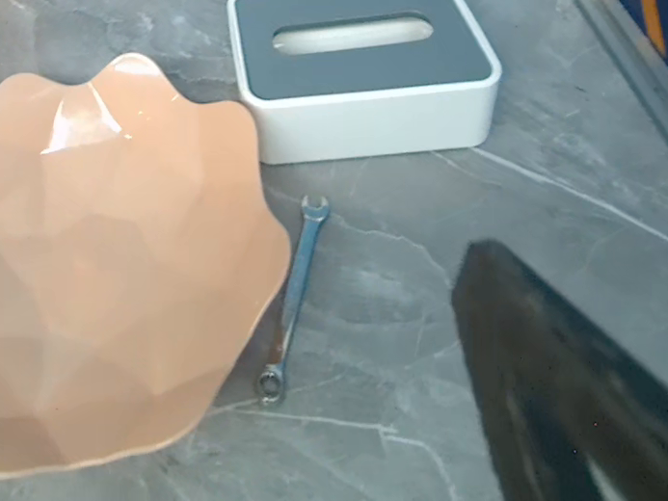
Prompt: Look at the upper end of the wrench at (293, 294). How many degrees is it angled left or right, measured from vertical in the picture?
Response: 14° right.

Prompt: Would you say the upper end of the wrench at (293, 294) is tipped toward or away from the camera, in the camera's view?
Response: Away.

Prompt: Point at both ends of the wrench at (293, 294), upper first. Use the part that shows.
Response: (319, 195) and (265, 405)

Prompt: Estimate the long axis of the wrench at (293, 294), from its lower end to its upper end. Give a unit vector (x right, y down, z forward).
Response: [0.25, -0.81, 0.53]

